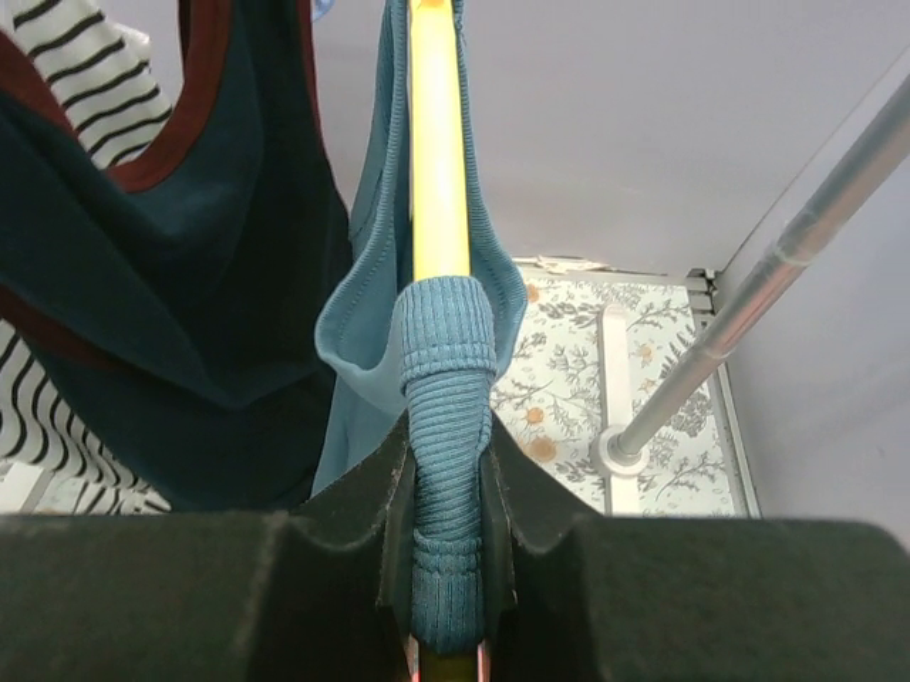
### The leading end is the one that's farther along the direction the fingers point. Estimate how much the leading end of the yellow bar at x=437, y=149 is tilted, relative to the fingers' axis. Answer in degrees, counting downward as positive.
-24

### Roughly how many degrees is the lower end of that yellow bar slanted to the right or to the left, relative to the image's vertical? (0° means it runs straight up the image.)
To the right by 2 degrees.

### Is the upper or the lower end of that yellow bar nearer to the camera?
The lower end.

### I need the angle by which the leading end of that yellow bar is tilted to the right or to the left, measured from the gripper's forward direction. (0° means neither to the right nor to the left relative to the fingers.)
To the left by 3 degrees.

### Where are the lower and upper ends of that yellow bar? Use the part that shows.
x=443, y=278 and x=431, y=0

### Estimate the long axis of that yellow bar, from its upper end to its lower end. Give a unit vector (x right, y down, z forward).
x=0.04, y=0.96, z=-0.28

